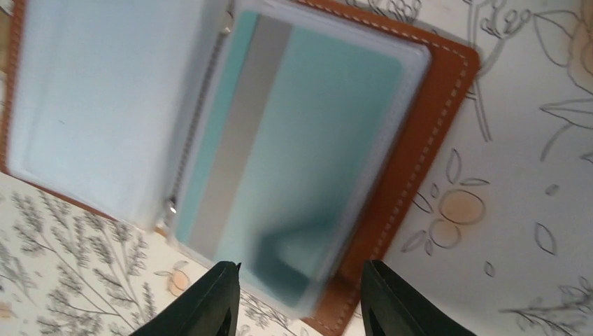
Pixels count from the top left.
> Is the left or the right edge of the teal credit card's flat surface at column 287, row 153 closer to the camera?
right
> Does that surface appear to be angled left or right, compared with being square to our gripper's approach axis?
left
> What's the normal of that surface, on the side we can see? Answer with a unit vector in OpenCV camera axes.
x=-0.29, y=0.13, z=-0.95
